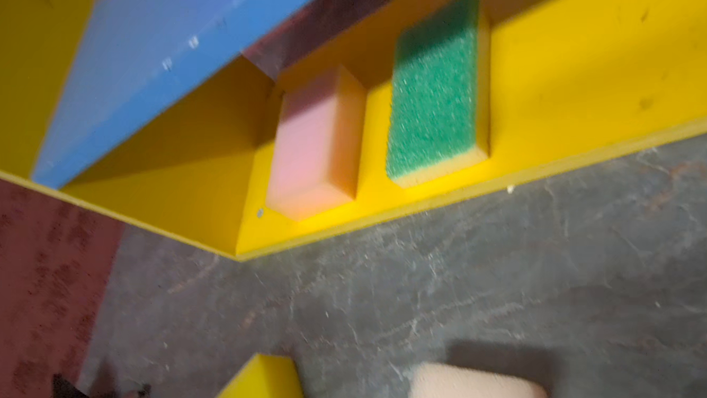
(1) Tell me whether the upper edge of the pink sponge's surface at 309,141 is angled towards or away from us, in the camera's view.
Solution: away
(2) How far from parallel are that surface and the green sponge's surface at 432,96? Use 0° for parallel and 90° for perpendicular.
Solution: 1 deg
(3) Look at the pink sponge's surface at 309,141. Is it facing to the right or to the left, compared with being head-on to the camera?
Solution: left
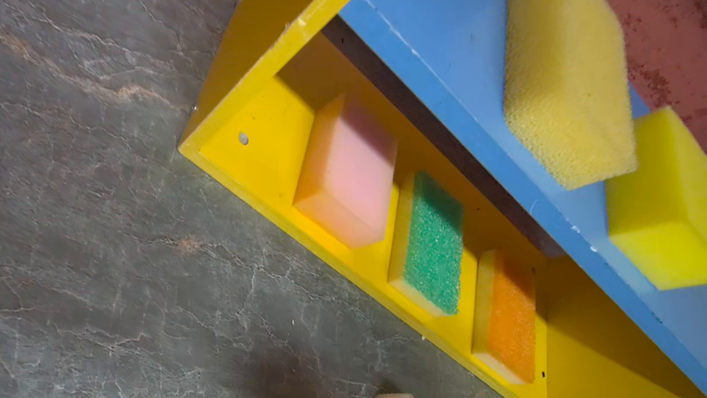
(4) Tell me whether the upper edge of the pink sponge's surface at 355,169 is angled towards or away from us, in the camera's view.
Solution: away
